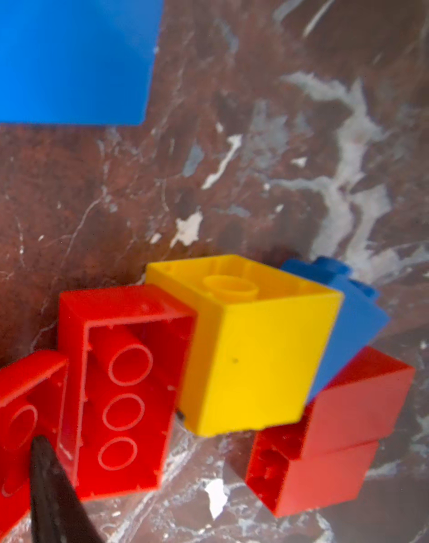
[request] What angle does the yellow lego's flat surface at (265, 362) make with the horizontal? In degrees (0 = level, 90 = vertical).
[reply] 1°
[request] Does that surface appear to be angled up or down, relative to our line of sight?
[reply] down
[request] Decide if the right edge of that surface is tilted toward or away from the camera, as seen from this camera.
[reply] away
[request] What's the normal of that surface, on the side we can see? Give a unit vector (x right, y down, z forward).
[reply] [0.64, 0.33, -0.69]
